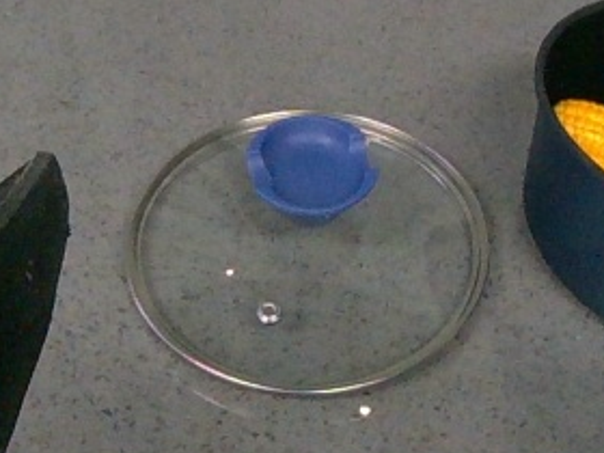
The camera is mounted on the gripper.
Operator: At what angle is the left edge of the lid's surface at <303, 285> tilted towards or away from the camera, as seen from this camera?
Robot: 0 degrees.
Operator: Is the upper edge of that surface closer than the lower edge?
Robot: No.
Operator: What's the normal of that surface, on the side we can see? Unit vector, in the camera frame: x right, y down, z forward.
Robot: x=0.00, y=-0.68, z=-0.73
